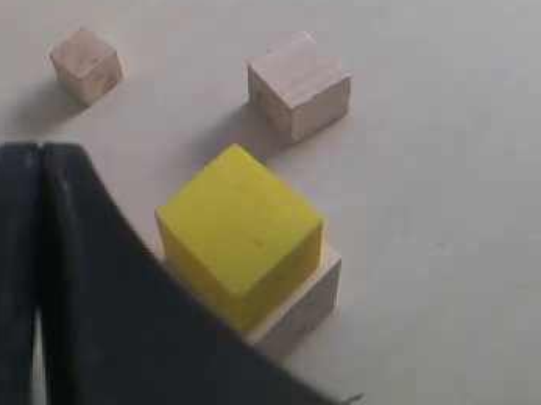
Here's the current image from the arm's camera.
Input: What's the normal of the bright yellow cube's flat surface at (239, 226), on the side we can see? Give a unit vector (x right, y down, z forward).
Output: [0.04, -0.41, -0.91]
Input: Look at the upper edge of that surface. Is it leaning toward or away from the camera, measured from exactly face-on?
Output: away
